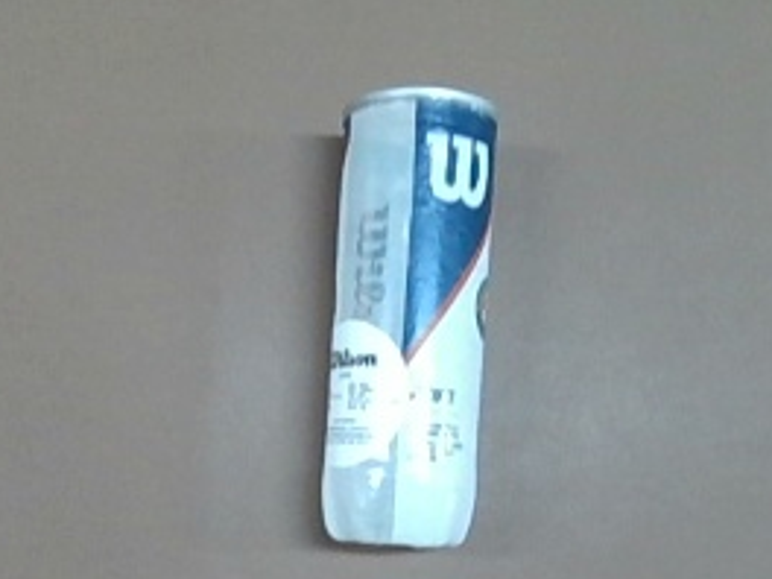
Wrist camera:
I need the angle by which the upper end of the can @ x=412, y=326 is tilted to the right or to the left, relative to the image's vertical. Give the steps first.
Ends: upper x=422, y=88; lower x=403, y=545
Result: 2 degrees right

